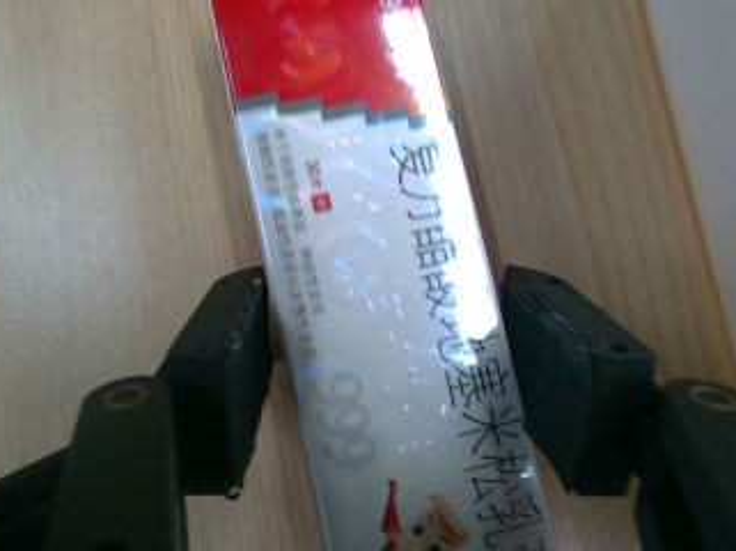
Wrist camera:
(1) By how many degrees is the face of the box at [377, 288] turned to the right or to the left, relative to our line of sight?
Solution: To the right by 4 deg.
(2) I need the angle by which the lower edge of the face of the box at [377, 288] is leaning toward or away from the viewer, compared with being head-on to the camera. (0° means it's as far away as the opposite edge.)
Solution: Toward the viewer by 1 deg.
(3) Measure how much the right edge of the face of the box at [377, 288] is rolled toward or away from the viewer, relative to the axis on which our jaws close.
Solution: Toward the viewer by 1 deg.
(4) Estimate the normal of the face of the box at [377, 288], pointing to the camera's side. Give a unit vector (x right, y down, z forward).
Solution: [0.05, -0.04, -1.00]
